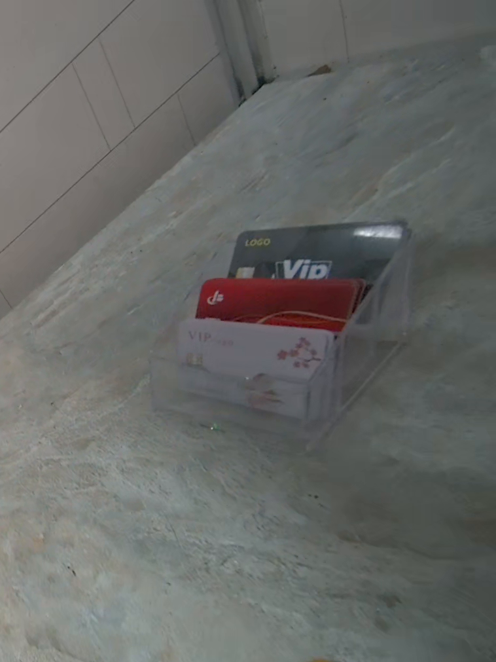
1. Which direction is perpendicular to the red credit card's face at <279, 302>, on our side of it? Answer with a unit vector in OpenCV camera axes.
[-0.51, -0.01, -0.86]
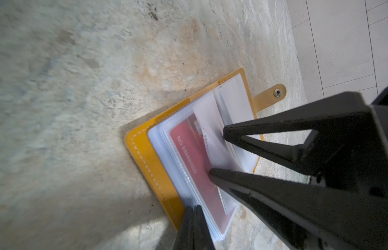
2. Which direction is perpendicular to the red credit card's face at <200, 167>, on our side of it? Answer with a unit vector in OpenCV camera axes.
[0.71, -0.18, -0.68]
